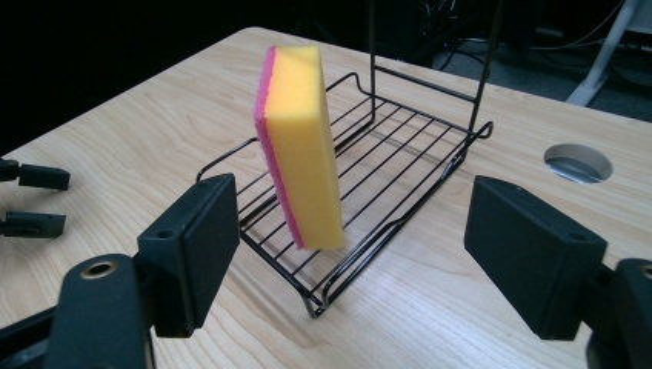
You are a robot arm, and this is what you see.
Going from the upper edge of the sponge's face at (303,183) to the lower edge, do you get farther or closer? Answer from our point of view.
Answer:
Farther
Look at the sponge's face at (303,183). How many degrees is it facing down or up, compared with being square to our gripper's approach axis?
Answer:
Down by 30°
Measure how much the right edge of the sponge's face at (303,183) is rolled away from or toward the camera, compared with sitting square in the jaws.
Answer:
Toward the camera by 4°
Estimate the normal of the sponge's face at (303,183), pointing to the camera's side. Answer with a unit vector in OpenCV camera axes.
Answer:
(-0.06, 0.74, -0.67)
